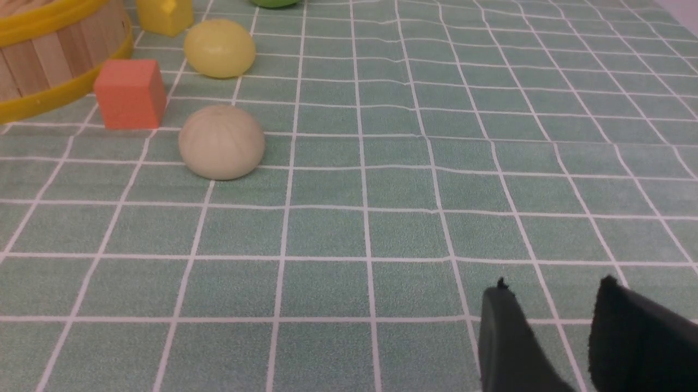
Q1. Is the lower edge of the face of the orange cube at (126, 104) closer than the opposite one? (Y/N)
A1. N

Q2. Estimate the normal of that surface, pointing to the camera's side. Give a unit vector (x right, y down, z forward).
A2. x=0.11, y=0.68, z=-0.73

